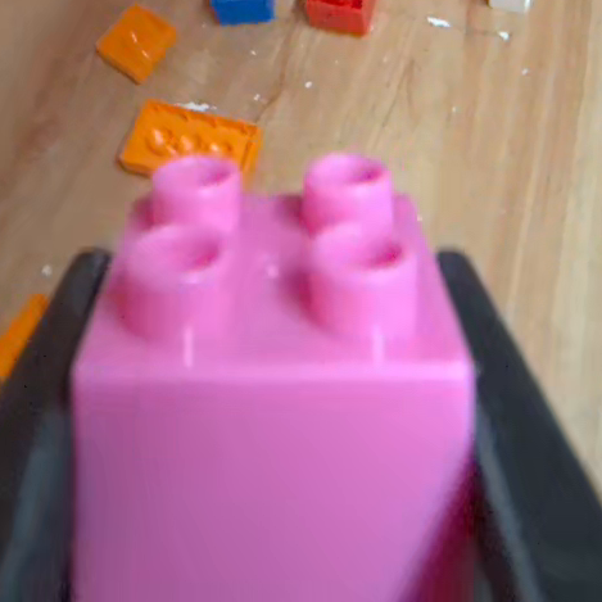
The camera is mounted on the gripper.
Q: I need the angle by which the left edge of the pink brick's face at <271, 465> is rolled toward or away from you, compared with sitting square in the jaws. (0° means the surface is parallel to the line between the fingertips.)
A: away by 1°
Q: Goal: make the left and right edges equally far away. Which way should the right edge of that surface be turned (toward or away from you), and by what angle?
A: turn it away from me by 2°
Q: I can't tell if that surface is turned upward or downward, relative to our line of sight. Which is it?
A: down
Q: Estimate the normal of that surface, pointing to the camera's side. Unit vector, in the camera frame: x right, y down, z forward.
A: (0.01, 0.58, -0.81)
